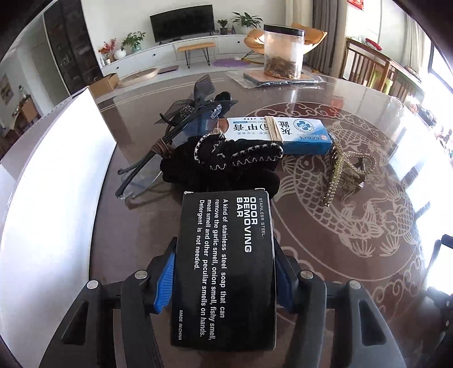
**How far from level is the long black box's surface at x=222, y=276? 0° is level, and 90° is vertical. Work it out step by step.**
Normal (right, down, forward): (-0.08, -0.57, -0.82)
Up: (-0.05, -0.58, -0.81)
Result: 2 degrees.

